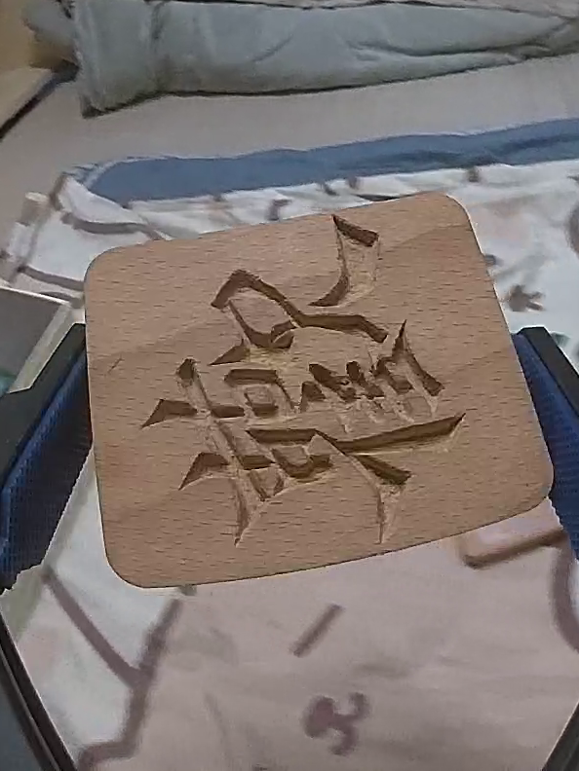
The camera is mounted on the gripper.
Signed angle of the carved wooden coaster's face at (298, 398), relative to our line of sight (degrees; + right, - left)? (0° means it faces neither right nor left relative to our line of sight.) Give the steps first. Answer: Normal (right, down, forward): x=-0.04, y=-0.21, z=-0.98
Result: -1
